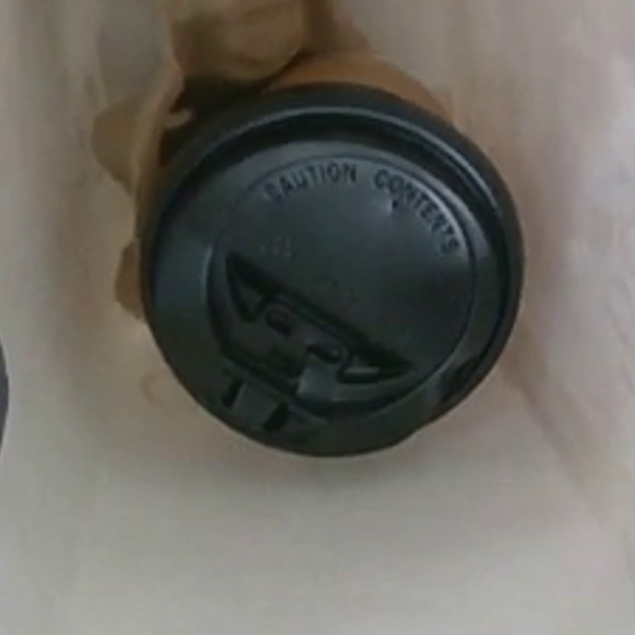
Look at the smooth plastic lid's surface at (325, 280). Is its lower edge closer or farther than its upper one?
Farther
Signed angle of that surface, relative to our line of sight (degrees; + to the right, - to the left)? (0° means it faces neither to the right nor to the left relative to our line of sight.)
1
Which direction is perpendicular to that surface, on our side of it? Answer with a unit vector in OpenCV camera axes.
[0.01, 0.31, -0.95]
